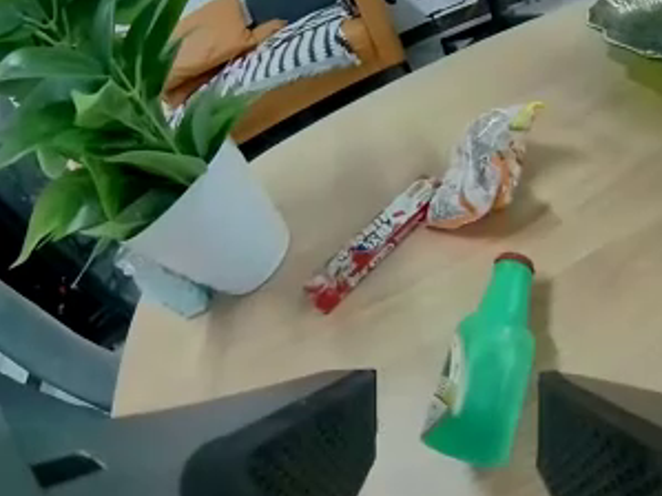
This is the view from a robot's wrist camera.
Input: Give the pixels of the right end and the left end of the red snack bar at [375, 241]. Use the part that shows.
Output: [437, 182] and [312, 303]
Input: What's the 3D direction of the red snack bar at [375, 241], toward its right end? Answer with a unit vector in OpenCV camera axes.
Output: [0.72, -0.69, -0.03]
